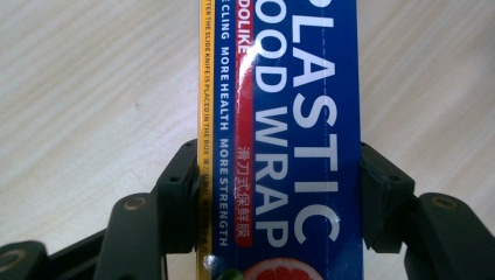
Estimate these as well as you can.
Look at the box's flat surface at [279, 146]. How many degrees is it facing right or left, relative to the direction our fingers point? 3 degrees right.
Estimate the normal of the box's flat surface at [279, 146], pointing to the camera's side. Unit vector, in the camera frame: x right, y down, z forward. [0.04, -0.11, -0.99]
